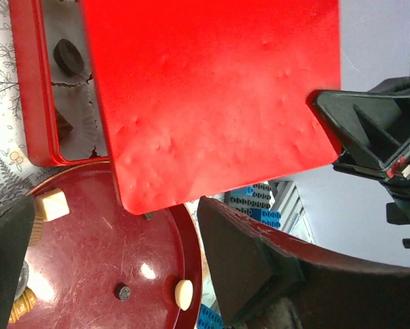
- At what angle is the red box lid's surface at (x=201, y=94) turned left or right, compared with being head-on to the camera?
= Right by 26°
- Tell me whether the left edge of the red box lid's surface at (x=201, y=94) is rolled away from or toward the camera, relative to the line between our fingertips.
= Toward the camera
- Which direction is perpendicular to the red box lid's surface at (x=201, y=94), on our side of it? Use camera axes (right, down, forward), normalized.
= (0.45, 0.10, -0.89)
